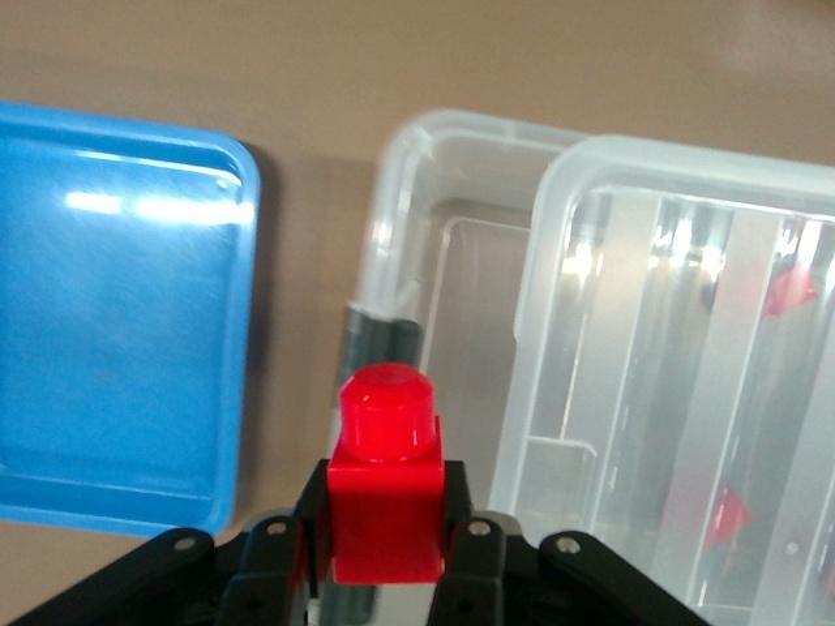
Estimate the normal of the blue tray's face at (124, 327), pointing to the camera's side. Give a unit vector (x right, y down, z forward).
(0.00, 0.14, -0.99)
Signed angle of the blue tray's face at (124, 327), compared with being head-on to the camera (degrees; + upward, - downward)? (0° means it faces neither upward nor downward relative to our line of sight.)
-11
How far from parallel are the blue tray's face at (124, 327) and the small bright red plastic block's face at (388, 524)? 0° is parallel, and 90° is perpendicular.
2 degrees
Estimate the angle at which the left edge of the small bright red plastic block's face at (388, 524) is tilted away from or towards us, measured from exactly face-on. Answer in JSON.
{"direction": "away", "degrees": 6}
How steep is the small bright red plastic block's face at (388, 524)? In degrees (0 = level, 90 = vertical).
2 degrees
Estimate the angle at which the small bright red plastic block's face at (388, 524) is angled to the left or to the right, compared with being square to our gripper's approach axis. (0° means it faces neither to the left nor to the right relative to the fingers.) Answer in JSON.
{"direction": "left", "degrees": 2}
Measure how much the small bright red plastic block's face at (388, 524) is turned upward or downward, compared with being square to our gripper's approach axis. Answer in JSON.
{"direction": "down", "degrees": 4}
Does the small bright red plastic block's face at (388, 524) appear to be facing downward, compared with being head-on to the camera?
Yes
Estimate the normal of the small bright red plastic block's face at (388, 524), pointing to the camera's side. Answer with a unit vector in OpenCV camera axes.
(-0.04, 0.15, -0.99)
